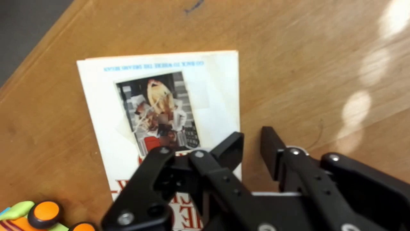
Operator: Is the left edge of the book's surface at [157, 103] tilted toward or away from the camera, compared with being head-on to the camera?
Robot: away
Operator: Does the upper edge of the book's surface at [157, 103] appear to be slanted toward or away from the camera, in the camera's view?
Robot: toward
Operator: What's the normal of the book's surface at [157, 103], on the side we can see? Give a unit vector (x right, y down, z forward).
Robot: (-0.17, 0.30, -0.94)
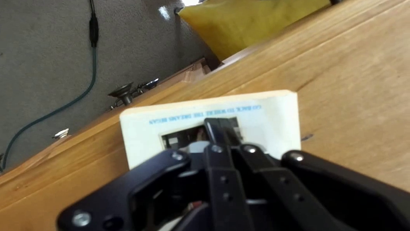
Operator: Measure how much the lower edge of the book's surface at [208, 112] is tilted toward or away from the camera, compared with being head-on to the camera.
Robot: away by 13 deg
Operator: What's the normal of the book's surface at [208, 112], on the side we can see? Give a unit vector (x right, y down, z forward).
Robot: (0.04, 0.24, -0.97)
